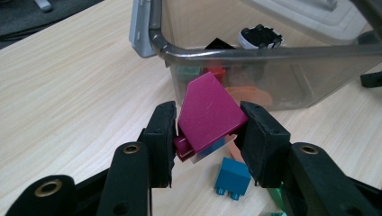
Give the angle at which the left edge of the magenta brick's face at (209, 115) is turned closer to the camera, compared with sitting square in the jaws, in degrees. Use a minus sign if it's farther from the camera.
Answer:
-7
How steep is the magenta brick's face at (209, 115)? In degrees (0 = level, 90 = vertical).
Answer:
9 deg
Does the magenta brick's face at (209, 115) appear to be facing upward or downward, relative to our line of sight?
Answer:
up
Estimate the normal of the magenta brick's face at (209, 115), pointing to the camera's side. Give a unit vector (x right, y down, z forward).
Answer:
x=-0.11, y=-0.56, z=-0.82
